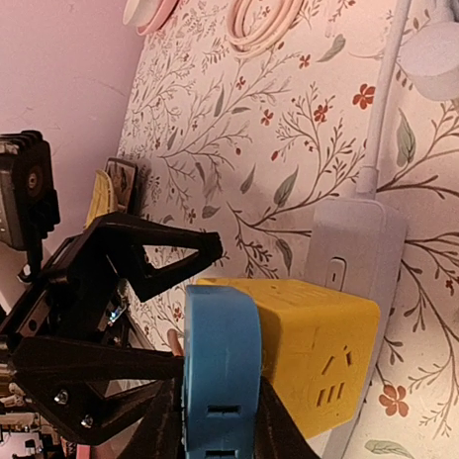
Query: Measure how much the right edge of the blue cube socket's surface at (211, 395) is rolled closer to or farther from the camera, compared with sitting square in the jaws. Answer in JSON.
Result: {"direction": "farther", "degrees": 3}
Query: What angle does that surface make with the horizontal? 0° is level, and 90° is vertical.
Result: 61 deg
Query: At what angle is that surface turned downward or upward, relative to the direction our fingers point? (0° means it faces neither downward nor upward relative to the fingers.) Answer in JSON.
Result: {"direction": "up", "degrees": 27}
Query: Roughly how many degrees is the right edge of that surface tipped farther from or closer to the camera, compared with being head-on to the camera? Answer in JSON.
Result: {"direction": "farther", "degrees": 3}
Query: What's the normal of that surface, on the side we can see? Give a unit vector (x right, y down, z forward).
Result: (0.10, -0.01, -1.00)
